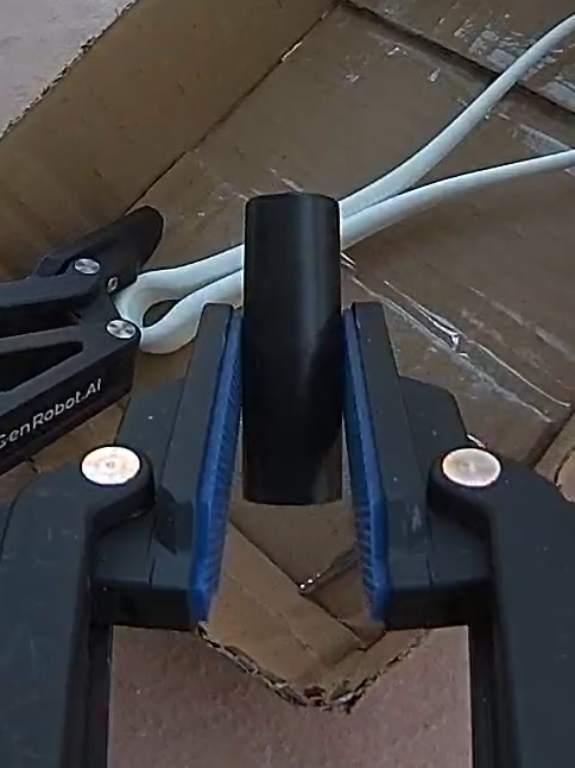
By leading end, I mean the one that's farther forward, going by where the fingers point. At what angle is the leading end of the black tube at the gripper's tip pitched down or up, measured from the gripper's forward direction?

up by 60 degrees

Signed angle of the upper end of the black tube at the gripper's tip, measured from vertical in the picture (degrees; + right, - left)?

2

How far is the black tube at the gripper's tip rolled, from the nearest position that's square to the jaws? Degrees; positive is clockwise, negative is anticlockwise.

3

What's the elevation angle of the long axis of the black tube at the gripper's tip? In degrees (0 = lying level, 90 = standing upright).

16 degrees

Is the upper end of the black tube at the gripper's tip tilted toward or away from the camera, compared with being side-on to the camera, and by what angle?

toward by 1 degree

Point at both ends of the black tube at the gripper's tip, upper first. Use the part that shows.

(300,194) and (287,505)

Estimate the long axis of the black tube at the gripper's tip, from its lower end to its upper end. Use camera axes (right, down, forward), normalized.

[0.04, -1.00, -0.06]

